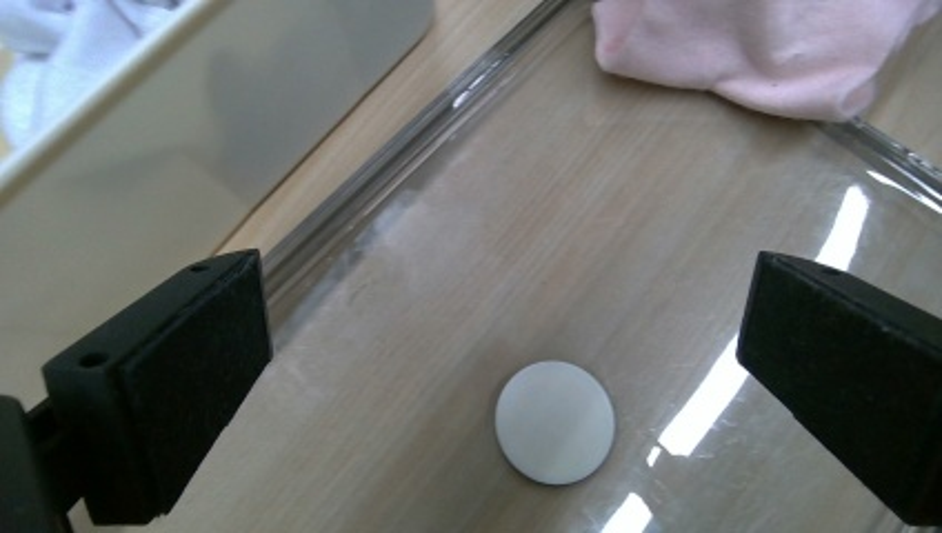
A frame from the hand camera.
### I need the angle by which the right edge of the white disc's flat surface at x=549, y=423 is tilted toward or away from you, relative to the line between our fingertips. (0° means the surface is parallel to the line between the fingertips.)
3° toward

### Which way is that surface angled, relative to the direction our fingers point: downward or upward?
Up

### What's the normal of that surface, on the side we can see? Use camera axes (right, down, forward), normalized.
[-0.06, -0.28, -0.96]

